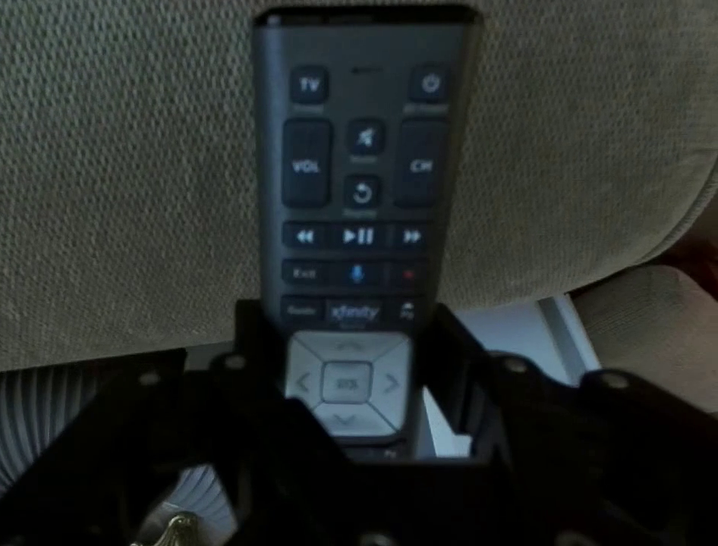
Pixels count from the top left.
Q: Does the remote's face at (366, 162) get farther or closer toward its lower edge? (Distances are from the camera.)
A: farther
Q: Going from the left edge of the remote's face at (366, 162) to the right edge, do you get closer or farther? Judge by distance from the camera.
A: farther
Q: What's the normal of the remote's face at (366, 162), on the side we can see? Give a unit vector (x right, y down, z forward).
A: (0.15, 0.46, -0.87)
